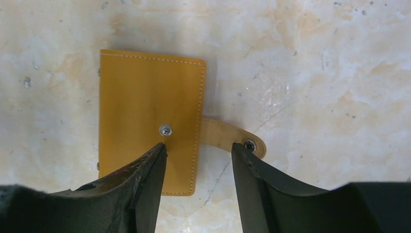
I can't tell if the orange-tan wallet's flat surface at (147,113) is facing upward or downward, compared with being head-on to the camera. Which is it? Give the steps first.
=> Normal (right, down, forward): x=0.05, y=0.20, z=-0.98
Result: Downward
